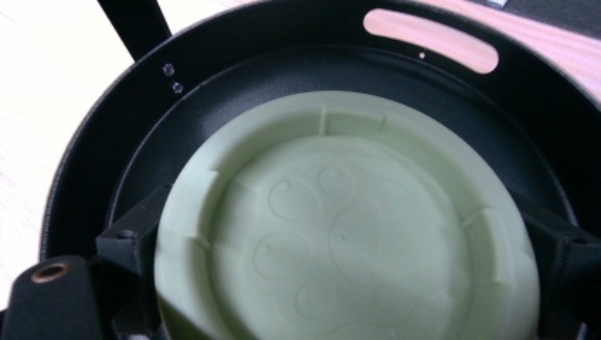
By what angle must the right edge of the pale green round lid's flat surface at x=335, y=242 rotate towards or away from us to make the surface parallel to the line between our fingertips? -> 0 degrees
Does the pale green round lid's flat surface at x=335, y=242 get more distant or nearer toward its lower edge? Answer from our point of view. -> nearer
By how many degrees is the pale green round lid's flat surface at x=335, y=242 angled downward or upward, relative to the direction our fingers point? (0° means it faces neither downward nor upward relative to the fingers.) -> up by 42 degrees
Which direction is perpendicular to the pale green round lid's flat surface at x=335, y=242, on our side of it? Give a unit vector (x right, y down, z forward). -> x=0.00, y=-0.40, z=-0.92
